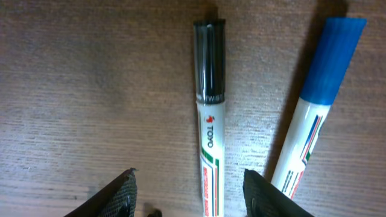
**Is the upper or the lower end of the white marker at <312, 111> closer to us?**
the upper end

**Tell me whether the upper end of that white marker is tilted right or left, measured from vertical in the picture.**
right

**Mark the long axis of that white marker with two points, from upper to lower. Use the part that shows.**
<348, 18> and <280, 193>

